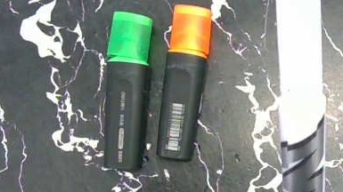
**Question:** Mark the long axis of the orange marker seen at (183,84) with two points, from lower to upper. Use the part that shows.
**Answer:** (172,159) and (196,6)

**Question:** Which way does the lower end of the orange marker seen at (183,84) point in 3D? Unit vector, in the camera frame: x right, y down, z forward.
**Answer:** (-0.17, 0.98, -0.09)

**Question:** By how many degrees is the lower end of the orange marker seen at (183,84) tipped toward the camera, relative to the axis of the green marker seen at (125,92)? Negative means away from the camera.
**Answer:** 0

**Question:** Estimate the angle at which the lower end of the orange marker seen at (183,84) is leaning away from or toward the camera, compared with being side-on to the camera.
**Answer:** 7 degrees toward

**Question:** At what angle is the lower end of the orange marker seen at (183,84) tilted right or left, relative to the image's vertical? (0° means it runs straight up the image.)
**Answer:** 9 degrees left

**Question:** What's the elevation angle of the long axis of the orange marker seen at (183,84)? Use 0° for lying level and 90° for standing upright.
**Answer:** 4 degrees

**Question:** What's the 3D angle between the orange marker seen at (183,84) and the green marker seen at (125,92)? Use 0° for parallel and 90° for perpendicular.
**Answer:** 7 degrees

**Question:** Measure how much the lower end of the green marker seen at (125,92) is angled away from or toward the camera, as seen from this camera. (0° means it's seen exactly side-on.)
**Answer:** 5 degrees toward

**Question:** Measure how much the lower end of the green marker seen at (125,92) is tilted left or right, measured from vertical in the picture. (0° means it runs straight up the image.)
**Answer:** 1 degree left

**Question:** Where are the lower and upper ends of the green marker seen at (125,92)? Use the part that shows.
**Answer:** (123,169) and (127,12)

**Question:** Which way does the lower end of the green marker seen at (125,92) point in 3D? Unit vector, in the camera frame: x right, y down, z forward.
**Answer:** (-0.05, 0.99, -0.09)

